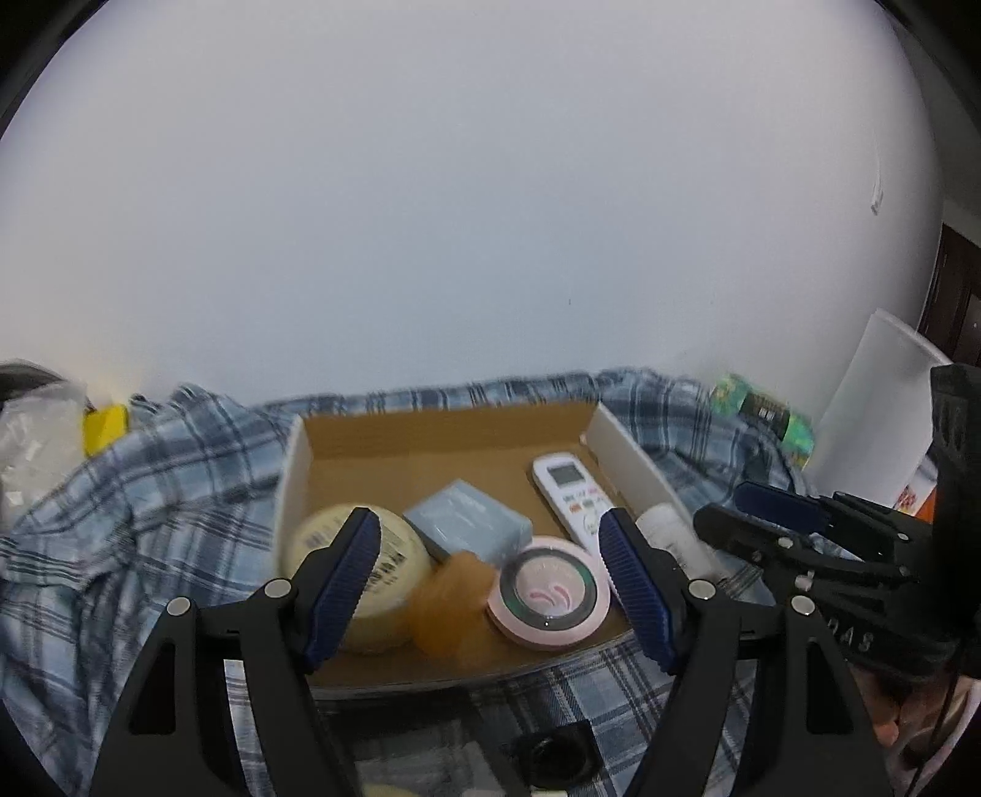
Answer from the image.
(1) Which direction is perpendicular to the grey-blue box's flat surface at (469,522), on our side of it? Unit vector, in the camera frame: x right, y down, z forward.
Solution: x=-0.10, y=-0.89, z=-0.45
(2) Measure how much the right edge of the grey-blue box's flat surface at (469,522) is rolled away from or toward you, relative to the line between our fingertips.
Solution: Toward by 6 degrees.
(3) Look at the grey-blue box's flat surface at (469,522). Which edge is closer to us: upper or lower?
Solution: Lower.
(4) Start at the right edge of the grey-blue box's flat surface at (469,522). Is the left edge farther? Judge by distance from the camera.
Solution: Yes.
